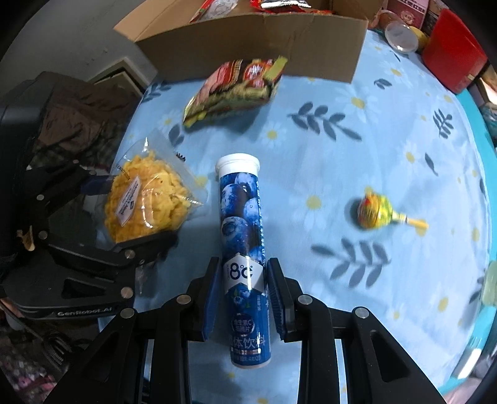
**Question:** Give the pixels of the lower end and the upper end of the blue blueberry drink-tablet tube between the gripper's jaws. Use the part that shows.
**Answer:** (252, 368) and (236, 153)

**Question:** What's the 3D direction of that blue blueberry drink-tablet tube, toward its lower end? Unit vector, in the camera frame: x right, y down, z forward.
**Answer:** [0.08, 0.95, -0.31]

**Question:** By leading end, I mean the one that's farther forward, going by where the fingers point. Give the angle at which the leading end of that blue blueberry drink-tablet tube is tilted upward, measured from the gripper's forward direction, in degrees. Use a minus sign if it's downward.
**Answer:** 60

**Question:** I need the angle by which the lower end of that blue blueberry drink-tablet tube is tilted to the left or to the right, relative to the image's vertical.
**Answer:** 4° right

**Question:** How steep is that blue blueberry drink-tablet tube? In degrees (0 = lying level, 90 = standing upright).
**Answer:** 4°

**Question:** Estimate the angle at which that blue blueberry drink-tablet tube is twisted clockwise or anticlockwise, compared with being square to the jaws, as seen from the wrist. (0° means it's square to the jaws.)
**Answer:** 5° anticlockwise

